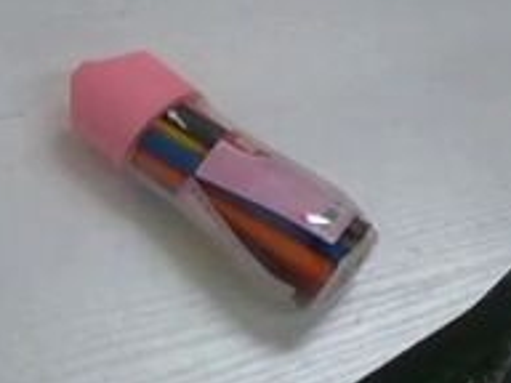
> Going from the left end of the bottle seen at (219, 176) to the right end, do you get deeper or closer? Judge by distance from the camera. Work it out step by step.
Ends: right (348, 276); left (78, 67)
Axis, left to right (right, down, forward): (0.74, 0.61, -0.28)
Result: Closer
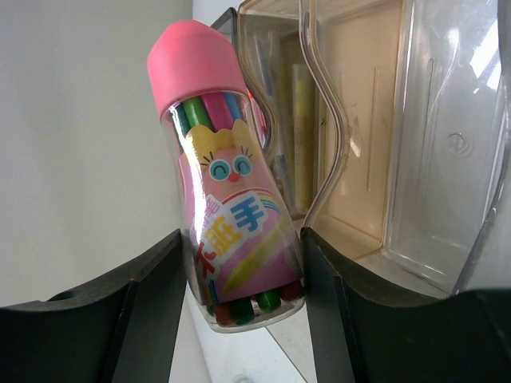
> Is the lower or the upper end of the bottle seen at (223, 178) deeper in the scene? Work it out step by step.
Ends: lower (263, 326); upper (182, 21)
Axis, upper to lower (right, down, forward): (0.27, 0.94, -0.21)
Result: Upper
